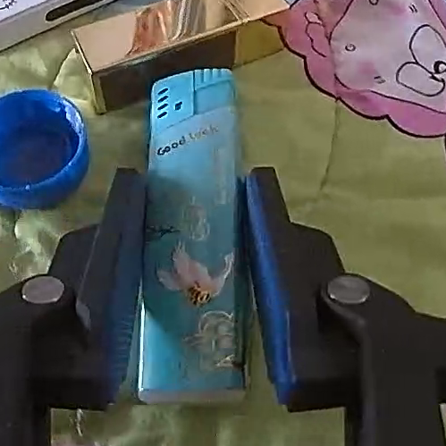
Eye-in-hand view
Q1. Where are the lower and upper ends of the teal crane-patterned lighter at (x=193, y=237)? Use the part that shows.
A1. (x=198, y=402) and (x=190, y=69)

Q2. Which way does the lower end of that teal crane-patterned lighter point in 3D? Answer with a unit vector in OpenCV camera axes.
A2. x=0.05, y=0.92, z=-0.39

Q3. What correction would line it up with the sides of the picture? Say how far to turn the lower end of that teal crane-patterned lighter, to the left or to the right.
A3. turn it 1 deg left

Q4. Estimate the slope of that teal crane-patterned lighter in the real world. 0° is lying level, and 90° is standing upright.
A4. 2 deg

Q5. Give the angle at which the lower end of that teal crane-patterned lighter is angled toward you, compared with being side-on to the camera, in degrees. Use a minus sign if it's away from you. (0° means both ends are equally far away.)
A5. 24

